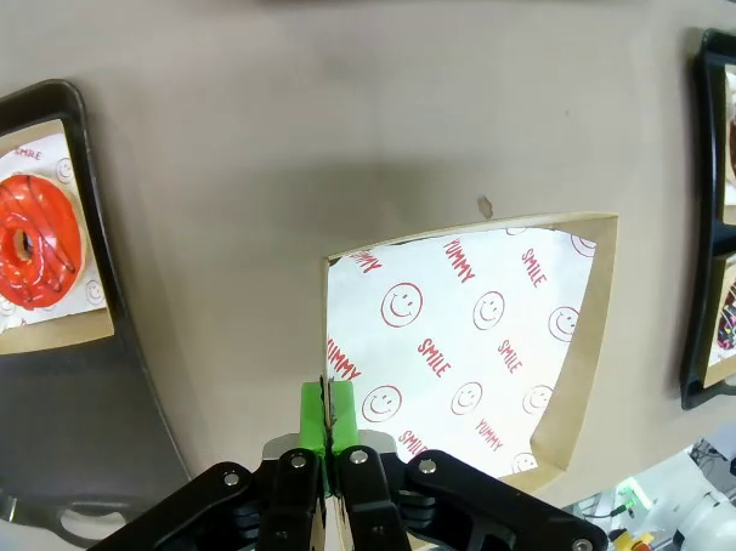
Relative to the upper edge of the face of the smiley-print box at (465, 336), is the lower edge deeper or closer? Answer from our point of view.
Deeper.
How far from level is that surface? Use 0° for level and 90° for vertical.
8°.
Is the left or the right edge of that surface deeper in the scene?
The right edge.
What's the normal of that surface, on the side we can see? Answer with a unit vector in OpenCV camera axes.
x=0.30, y=0.28, z=-0.91
